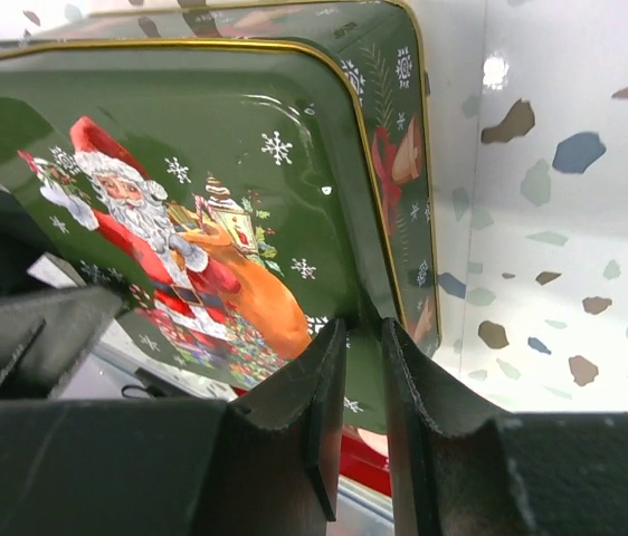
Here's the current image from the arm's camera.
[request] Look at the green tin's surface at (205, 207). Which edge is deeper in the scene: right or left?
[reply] left
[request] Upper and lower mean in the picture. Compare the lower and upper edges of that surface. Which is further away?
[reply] lower
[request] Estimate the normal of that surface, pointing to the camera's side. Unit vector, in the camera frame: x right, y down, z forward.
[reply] [-0.48, 0.66, -0.58]
